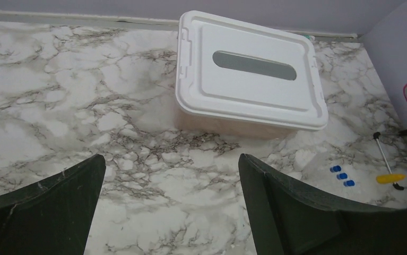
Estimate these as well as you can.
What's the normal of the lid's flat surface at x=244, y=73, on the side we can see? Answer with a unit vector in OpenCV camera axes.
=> x=0.30, y=-0.35, z=-0.89
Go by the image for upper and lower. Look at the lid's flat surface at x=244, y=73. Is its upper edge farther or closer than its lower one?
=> farther
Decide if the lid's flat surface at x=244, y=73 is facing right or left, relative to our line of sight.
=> right
